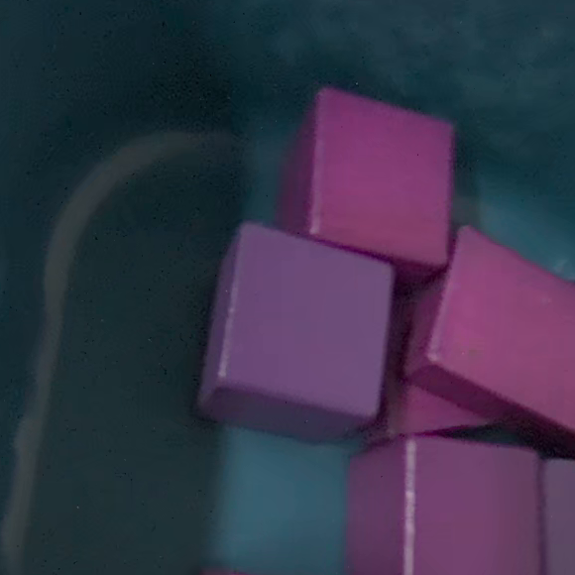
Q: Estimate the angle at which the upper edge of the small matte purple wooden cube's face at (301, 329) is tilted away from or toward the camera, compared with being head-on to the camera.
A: away from the camera by 15°
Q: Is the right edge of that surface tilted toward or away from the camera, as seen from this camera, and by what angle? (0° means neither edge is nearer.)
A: away from the camera by 20°
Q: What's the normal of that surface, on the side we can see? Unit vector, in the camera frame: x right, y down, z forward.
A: [0.31, -0.30, -0.90]
